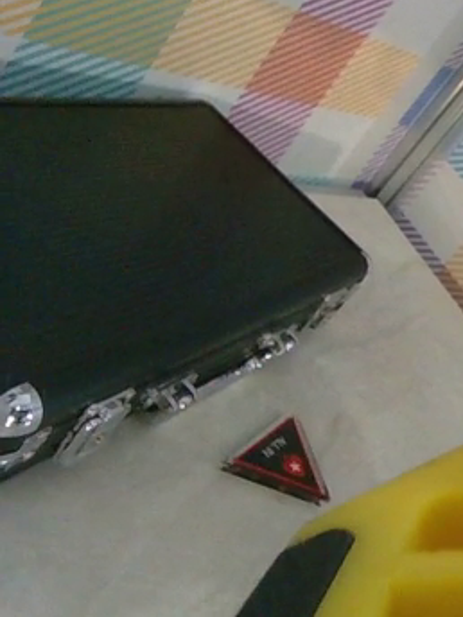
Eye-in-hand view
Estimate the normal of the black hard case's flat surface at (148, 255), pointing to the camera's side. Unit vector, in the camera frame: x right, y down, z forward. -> [0.46, -0.66, -0.60]
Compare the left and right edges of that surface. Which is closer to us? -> left
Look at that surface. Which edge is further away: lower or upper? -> upper
